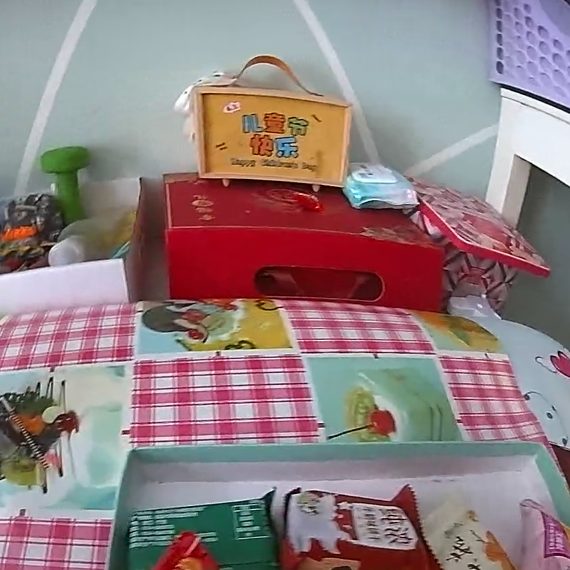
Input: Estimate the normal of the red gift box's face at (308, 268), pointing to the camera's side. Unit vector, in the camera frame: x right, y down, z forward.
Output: [0.26, 0.16, -0.95]
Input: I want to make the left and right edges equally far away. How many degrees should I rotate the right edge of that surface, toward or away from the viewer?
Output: Turn it 19° toward the viewer
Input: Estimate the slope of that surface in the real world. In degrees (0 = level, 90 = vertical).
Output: 68°
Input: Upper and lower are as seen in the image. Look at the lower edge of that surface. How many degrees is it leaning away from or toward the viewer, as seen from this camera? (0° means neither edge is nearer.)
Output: 7° away
